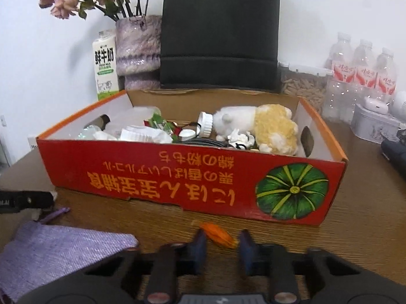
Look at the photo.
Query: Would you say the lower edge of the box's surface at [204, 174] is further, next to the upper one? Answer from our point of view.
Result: yes
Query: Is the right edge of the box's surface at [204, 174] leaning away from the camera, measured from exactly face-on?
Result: no
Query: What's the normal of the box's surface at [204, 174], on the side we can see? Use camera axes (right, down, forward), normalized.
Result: x=-0.23, y=0.49, z=-0.84
